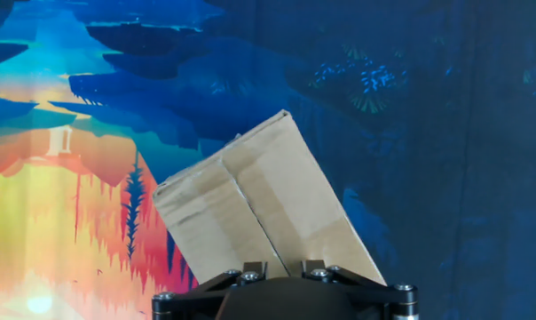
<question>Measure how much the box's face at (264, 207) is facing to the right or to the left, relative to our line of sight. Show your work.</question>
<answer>Normal (right, down, forward): [-0.04, 0.04, -1.00]
Result: 3° to the left</answer>
